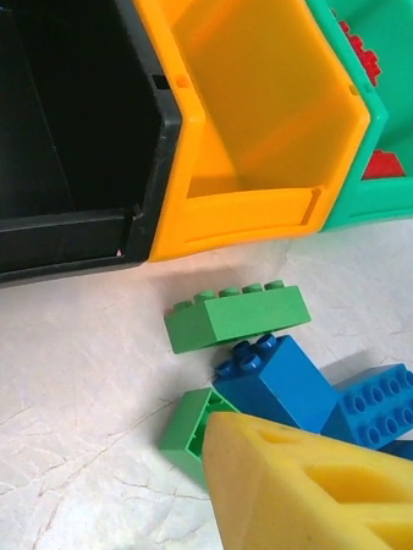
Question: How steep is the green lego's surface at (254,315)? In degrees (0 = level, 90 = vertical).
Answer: 0 deg

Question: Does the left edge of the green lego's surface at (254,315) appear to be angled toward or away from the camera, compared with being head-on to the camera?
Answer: toward the camera

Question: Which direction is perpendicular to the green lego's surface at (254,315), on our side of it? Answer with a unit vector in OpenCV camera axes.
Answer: [0.63, -0.31, -0.71]

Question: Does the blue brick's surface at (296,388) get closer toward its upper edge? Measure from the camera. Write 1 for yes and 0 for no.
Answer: 0

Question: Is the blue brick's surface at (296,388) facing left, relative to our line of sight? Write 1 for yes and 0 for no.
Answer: 0

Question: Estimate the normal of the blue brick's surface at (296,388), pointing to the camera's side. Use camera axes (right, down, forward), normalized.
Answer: [0.63, -0.33, -0.71]

